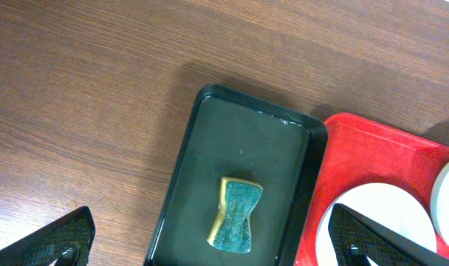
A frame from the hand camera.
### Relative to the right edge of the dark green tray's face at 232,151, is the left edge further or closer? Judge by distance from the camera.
closer

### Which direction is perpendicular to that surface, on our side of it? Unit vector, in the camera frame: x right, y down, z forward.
x=0.16, y=-0.06, z=-0.99

